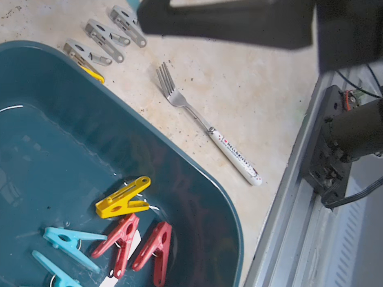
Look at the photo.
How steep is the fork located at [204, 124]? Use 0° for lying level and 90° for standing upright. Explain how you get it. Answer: Ends: lower [262, 183]; upper [152, 73]
Axis, upper to lower (right, down, forward): (0.66, 0.71, 0.26)
Up: (0.70, -0.33, -0.63)
Result: 4 deg.
